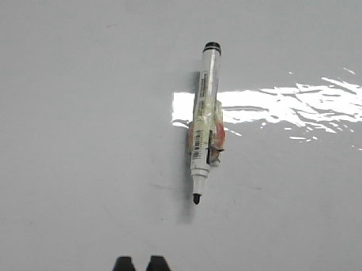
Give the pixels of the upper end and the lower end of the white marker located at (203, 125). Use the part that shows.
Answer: (211, 42) and (196, 203)
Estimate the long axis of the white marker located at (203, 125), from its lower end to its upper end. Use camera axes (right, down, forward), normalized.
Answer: [0.09, -0.91, 0.40]
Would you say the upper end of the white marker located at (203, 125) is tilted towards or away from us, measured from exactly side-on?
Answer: Away from us.
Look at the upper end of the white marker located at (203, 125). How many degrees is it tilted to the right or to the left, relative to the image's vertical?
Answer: To the right by 5°.
